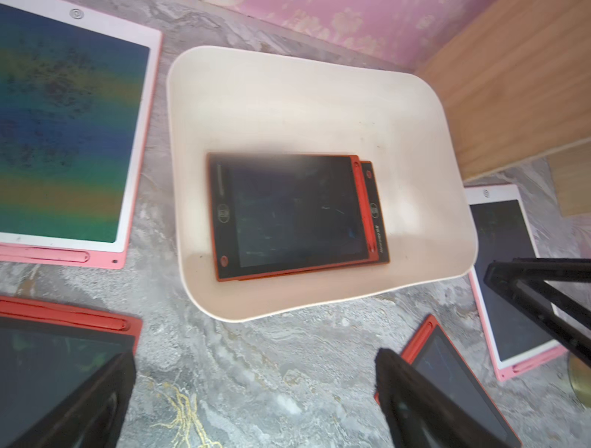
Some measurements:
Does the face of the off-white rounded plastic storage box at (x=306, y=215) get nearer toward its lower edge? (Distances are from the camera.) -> Yep.
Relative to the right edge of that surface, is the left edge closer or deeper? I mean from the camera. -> Closer.
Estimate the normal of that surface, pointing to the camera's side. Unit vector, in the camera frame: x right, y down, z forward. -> [0.45, -0.18, -0.87]
